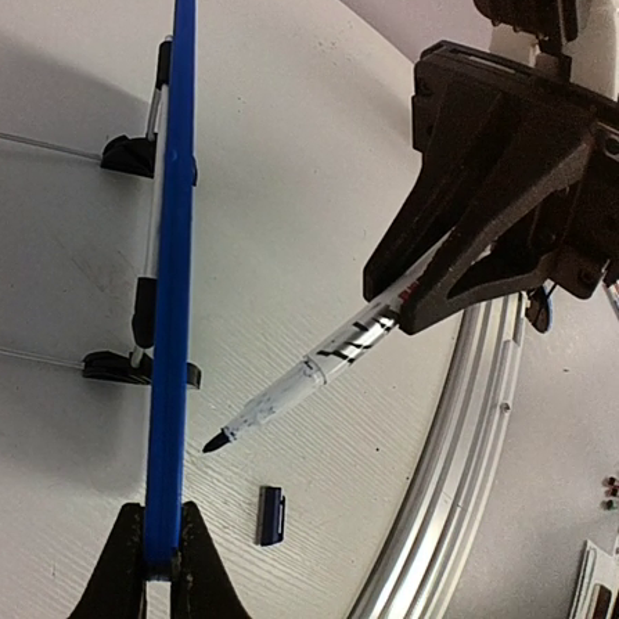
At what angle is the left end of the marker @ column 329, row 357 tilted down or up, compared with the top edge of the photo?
Down by 40 deg.
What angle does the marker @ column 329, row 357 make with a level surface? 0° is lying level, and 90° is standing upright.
21 deg.
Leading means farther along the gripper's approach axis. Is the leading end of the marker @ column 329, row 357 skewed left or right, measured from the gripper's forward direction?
Right.
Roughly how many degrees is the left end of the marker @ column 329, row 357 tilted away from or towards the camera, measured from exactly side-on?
Towards the camera by 19 deg.
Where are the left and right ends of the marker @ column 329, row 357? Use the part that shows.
column 205, row 454 and column 446, row 252
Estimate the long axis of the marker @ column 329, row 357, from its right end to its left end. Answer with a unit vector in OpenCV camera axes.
x=-0.74, y=0.59, z=-0.32
